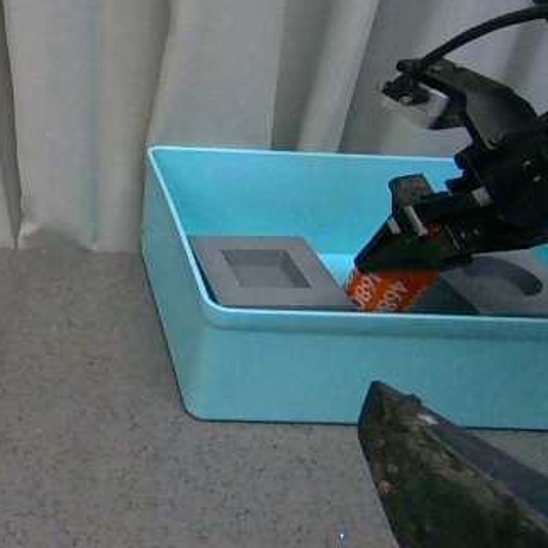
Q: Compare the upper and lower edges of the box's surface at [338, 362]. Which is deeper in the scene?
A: Lower
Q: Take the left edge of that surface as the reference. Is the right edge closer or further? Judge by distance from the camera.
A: Further
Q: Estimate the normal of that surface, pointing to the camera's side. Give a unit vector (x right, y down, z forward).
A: (0.24, 0.63, -0.74)
